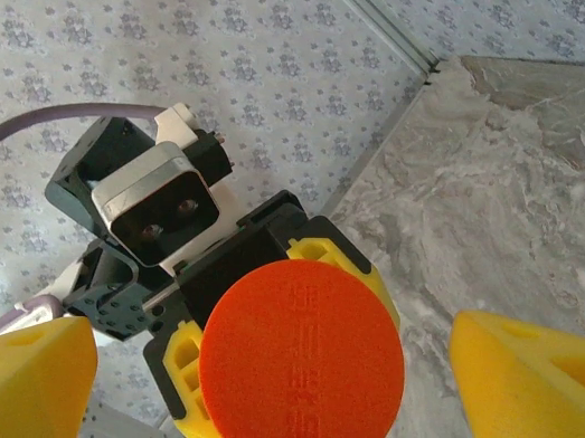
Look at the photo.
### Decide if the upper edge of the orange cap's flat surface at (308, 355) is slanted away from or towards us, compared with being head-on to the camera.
Away from us

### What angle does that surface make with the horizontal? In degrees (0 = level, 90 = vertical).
51°

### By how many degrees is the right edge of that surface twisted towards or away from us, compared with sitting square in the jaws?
1° towards us

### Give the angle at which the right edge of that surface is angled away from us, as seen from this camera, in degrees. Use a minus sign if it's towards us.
3

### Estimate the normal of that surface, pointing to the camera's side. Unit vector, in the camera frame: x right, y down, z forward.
x=0.03, y=-0.42, z=-0.91

